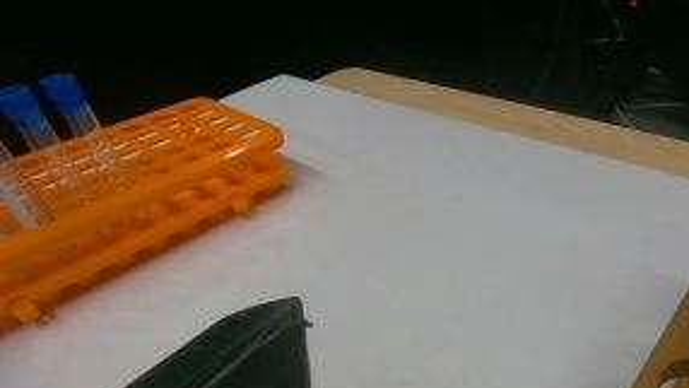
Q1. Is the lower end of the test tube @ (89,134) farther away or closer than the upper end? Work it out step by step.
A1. Ends: lower (120,188); upper (54,74)
Axis, upper to lower (right, down, forward): [0.14, 0.80, 0.58]
Result: farther away

